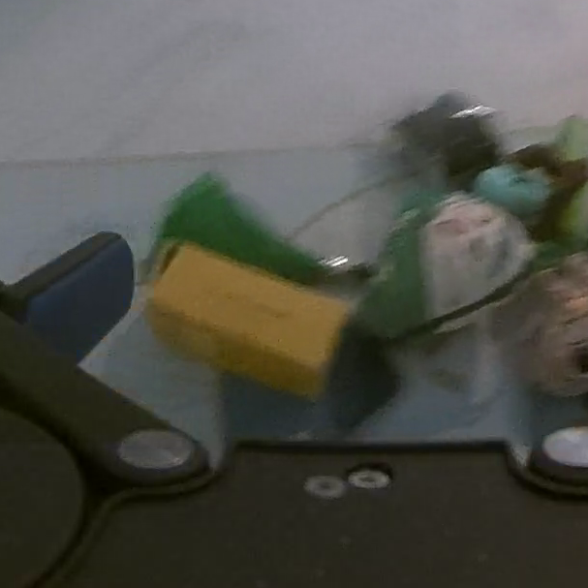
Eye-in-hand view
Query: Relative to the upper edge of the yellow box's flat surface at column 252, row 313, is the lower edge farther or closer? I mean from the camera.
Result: closer
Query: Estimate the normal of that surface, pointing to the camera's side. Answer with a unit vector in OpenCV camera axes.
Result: x=0.04, y=-0.48, z=-0.88
